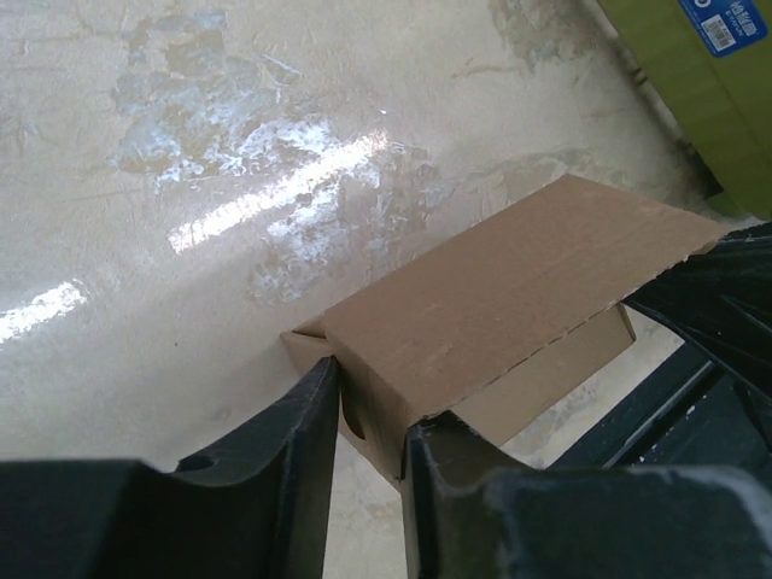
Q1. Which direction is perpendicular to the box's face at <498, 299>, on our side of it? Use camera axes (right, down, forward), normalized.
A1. (-0.25, -0.79, -0.56)

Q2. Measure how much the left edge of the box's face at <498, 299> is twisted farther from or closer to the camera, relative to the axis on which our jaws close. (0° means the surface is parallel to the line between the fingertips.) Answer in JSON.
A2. {"direction": "farther", "degrees": 15}

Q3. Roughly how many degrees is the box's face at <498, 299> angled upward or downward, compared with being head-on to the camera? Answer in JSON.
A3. {"direction": "up", "degrees": 52}

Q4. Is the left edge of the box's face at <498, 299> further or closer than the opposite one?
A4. Further.

